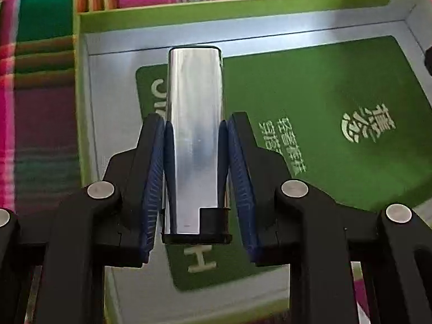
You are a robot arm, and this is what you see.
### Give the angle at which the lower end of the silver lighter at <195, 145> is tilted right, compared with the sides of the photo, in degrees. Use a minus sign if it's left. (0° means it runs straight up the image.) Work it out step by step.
Ends: lower <198, 244>; upper <193, 46>
Result: 2

